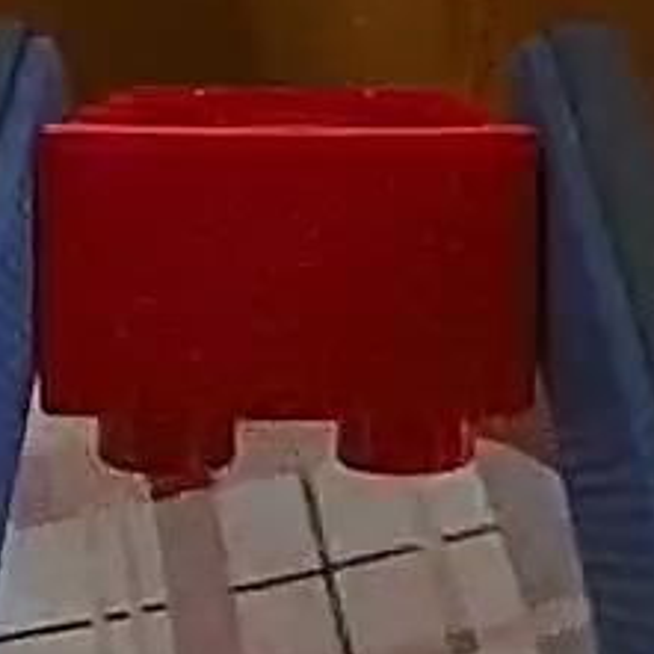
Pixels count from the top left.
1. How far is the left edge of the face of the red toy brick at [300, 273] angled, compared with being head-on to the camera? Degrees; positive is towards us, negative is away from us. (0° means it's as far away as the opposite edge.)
-1
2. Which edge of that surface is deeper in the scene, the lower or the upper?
Lower
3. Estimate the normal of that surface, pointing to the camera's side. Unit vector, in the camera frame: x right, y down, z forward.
x=0.00, y=0.28, z=-0.96
